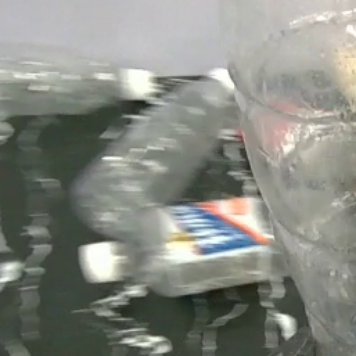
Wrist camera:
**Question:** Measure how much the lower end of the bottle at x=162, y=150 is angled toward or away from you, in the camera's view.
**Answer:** 43 degrees toward

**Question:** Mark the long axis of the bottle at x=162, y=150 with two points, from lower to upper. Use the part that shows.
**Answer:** x=90, y=227 and x=231, y=76

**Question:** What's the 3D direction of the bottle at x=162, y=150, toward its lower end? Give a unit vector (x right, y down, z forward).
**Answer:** x=-0.48, y=0.60, z=-0.64

